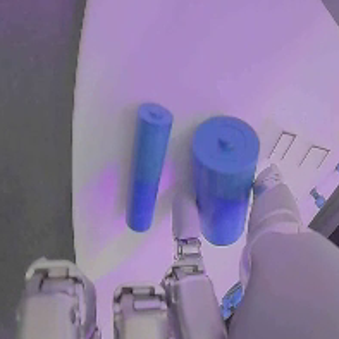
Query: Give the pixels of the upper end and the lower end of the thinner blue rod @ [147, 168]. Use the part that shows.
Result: [157, 104] and [139, 232]
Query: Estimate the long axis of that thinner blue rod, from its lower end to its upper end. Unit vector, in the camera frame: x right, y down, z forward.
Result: (0.20, -0.80, -0.57)
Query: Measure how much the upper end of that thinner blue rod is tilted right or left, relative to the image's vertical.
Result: 8 degrees right
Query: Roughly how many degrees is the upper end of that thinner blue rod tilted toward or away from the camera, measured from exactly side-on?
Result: 37 degrees toward
